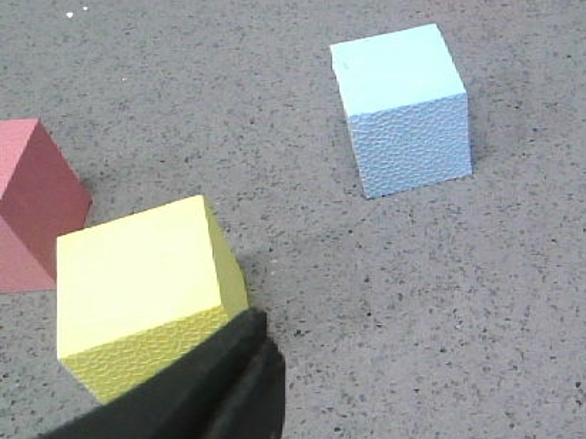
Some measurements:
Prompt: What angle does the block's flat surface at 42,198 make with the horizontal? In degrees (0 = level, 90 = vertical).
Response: 89 degrees

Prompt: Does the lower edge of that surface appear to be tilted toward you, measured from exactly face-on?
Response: yes

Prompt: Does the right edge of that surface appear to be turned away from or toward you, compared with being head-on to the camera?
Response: away

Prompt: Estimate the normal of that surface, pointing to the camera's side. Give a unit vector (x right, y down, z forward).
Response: [0.97, -0.07, -0.22]

